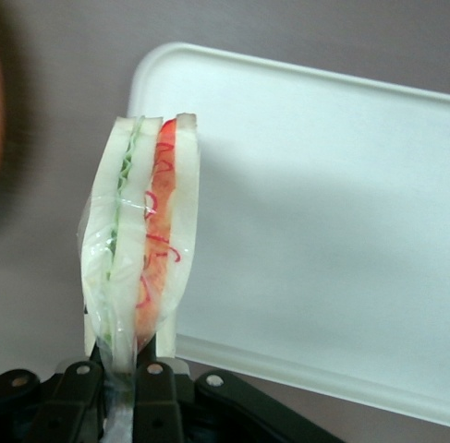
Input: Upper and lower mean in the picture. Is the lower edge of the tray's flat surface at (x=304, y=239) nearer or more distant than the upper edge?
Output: more distant
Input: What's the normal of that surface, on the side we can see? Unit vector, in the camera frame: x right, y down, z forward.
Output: x=0.02, y=0.32, z=-0.95
